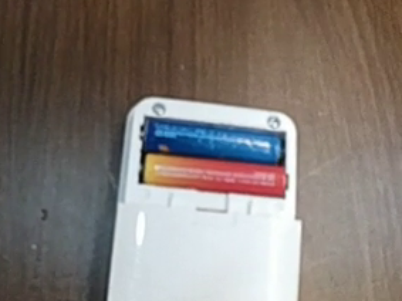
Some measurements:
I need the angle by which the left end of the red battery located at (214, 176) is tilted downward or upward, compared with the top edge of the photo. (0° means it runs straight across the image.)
up by 7°
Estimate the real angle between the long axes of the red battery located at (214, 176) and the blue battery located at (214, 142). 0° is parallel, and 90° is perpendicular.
5°
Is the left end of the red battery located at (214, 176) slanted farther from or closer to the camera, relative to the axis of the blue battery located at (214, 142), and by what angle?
farther by 5°
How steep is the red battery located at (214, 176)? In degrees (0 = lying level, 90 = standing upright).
1°
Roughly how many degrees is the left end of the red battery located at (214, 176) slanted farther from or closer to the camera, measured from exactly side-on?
closer by 7°
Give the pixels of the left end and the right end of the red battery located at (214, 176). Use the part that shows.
(143, 167) and (285, 185)
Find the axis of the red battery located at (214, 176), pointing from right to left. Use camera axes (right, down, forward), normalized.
(-0.99, -0.12, -0.09)
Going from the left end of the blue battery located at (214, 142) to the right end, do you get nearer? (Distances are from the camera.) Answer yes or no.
no
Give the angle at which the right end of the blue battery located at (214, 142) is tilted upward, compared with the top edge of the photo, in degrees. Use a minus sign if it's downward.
-6
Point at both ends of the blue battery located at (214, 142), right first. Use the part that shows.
(284, 150) and (144, 135)
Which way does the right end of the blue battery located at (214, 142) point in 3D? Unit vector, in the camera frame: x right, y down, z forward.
(0.98, 0.10, 0.18)
